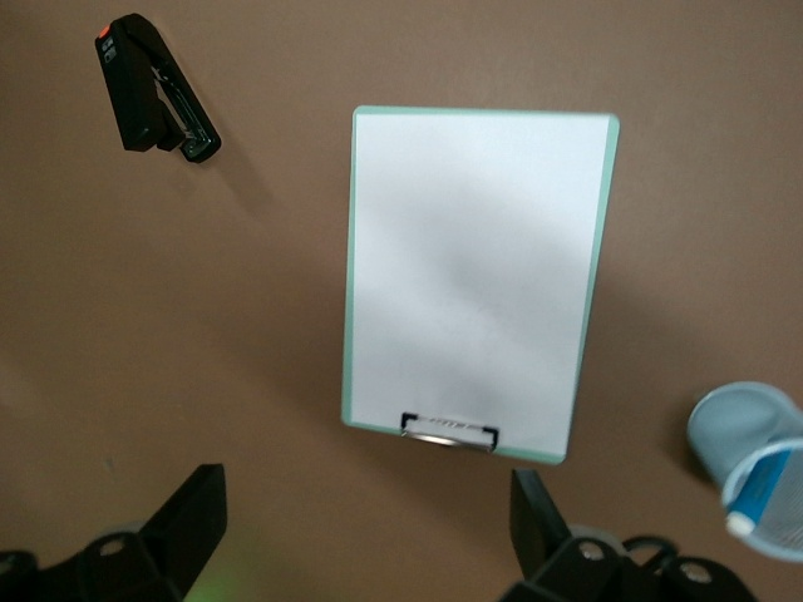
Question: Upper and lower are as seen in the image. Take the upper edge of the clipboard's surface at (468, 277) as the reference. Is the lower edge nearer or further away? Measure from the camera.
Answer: further away

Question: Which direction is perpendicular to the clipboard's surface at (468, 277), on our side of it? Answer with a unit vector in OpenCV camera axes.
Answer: [-0.26, 0.21, -0.94]

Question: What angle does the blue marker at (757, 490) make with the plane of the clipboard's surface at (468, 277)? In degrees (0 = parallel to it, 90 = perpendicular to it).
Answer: 50°

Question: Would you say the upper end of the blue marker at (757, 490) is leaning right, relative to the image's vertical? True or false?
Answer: true

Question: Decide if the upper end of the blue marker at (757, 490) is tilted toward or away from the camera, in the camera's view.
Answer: away

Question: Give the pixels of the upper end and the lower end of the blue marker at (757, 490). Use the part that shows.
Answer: (782, 447) and (732, 534)

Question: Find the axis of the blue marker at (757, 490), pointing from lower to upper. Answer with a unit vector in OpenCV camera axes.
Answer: [0.75, -0.42, 0.52]

